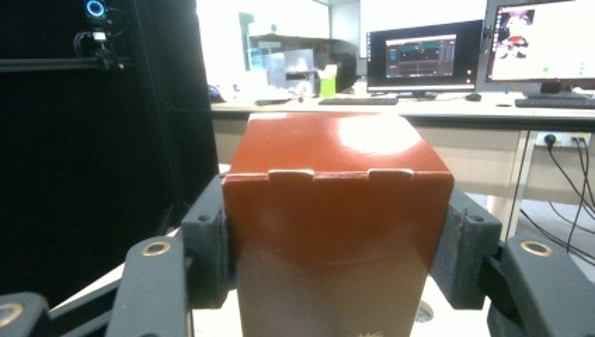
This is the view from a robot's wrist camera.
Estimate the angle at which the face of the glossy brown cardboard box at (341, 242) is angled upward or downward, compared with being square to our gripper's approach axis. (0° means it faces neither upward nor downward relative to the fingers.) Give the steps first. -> Normal (right, down, forward): (0.03, 0.40, -0.92)
Fingers: (0.00, -0.31, 0.95)
Result: 6° down
